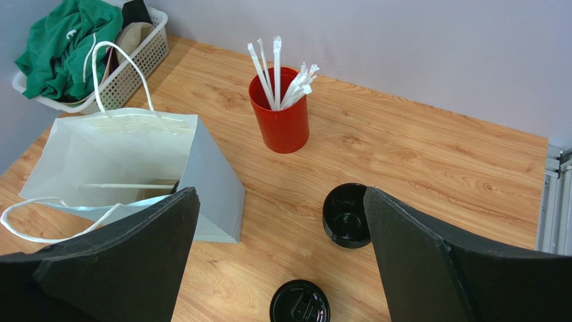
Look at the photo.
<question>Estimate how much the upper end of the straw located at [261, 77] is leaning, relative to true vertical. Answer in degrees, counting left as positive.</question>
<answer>8</answer>
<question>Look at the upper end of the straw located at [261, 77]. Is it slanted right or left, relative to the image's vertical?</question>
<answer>Left</answer>
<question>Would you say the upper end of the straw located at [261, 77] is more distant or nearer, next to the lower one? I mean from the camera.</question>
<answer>Nearer</answer>
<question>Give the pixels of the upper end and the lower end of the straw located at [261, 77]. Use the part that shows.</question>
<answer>[248, 43] and [274, 108]</answer>
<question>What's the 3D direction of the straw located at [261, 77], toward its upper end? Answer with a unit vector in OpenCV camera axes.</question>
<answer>[-0.32, -0.80, -0.51]</answer>
